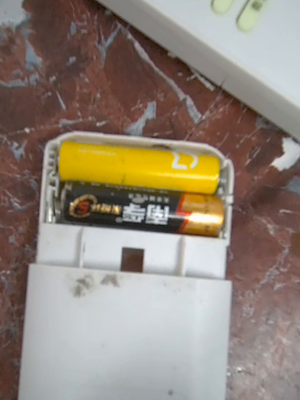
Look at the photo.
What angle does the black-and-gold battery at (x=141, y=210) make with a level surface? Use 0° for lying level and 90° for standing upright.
2°.
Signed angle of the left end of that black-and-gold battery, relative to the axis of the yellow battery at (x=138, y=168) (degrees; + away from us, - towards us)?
0
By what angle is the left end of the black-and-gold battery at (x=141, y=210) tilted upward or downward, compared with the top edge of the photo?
Up by 8°.
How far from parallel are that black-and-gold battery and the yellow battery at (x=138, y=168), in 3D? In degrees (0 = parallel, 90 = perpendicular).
1°.
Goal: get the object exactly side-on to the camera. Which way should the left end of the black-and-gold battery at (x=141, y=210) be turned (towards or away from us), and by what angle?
Turn it away from us by 4°.
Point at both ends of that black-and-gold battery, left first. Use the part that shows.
(x=61, y=199) and (x=224, y=221)
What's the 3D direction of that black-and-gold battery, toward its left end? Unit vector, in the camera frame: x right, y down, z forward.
x=-0.99, y=-0.13, z=-0.09
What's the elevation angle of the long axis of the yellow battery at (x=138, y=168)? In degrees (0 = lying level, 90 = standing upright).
1°.
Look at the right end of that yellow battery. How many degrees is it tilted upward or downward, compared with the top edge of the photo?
Down by 7°.
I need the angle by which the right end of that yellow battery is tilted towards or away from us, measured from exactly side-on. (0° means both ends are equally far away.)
Away by 3°.
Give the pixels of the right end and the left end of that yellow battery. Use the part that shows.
(x=219, y=177) and (x=58, y=159)
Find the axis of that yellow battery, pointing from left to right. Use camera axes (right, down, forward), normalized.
x=0.99, y=0.11, z=0.09
